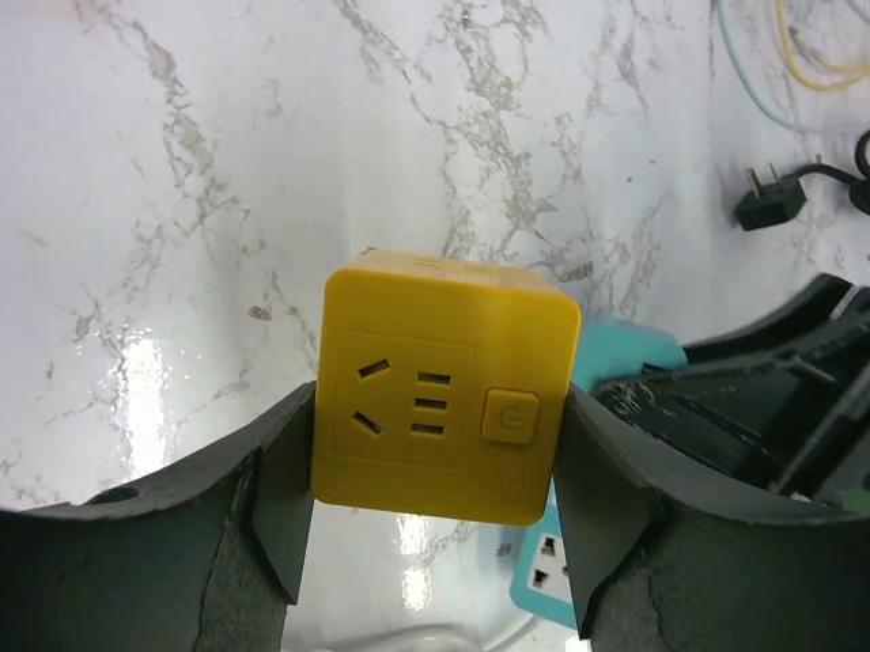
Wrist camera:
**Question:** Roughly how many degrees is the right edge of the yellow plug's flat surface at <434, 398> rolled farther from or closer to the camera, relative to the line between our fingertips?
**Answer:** 0 deg

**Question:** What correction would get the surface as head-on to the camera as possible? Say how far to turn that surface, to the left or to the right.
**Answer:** turn it 1 deg to the right

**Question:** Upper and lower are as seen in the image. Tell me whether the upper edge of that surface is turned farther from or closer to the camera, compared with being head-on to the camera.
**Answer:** closer to the camera

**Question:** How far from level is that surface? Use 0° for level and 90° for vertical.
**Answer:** 24 deg

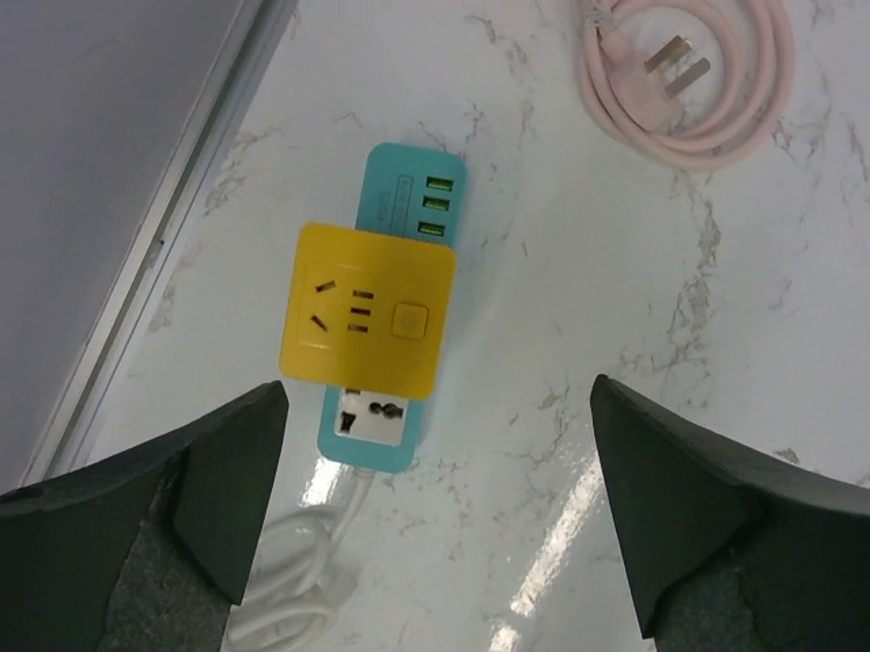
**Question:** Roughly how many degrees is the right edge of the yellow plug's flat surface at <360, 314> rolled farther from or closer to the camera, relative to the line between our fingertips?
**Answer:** 0 deg

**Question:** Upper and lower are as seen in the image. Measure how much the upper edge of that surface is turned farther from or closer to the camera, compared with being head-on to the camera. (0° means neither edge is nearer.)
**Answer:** 2 deg closer to the camera

